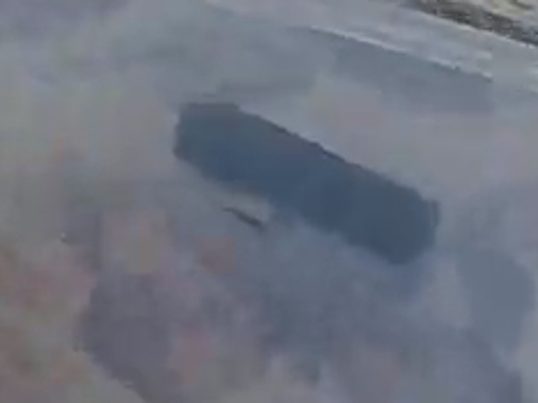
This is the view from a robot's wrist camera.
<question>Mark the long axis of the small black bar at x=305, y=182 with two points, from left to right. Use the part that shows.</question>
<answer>x=175, y=123 and x=433, y=245</answer>
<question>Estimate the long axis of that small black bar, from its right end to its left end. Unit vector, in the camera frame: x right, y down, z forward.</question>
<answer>(-0.91, -0.41, -0.08)</answer>
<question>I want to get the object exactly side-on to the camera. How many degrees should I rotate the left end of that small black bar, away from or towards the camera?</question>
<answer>Turn it 6 deg away from the camera.</answer>
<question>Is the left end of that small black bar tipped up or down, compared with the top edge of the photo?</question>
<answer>Up.</answer>
